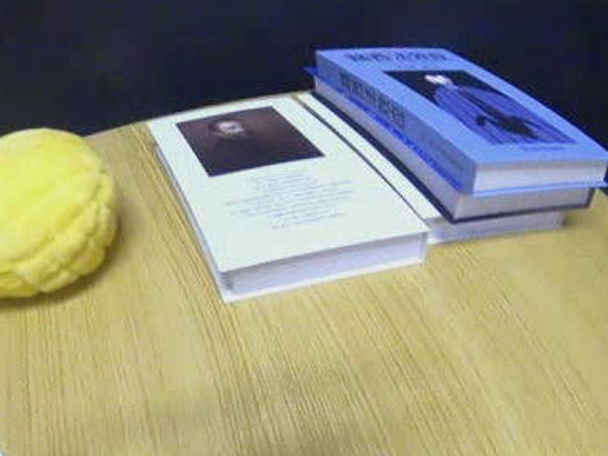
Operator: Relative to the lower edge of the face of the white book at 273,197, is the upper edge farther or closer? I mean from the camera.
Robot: farther
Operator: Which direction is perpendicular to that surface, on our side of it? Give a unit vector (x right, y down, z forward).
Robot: [0.00, -0.77, -0.63]
